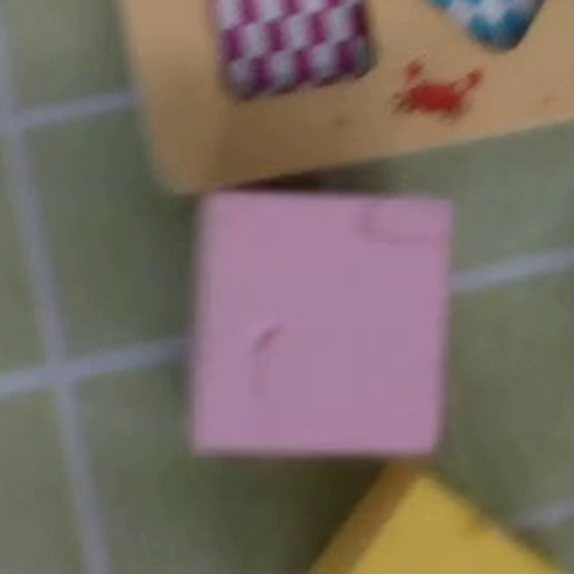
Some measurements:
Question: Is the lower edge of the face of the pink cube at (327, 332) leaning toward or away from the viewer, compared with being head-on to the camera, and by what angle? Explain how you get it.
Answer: Normal (right, down, forward): [0.04, -0.06, -1.00]
Result: 2 deg toward

